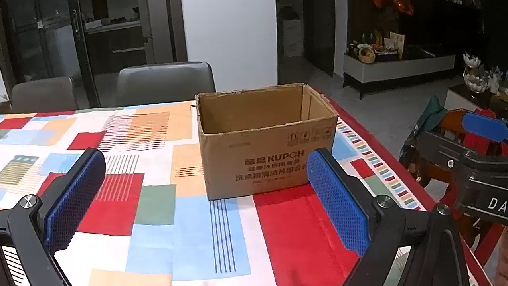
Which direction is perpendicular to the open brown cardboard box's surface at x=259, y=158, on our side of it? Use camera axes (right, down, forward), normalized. [0.22, 0.59, -0.77]
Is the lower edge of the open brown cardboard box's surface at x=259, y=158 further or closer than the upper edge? further
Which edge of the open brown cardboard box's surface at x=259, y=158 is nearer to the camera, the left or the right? left
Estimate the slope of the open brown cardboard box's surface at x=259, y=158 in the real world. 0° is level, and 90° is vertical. 88 deg
